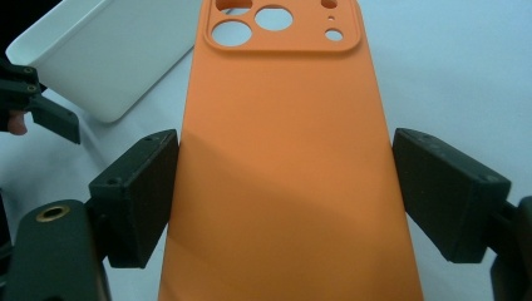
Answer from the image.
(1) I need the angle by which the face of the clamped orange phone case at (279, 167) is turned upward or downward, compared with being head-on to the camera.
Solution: 18 degrees up
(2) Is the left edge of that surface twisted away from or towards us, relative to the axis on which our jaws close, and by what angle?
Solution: 1 degree away
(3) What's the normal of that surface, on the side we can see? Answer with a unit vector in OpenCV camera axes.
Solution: x=-0.01, y=-0.36, z=-0.93
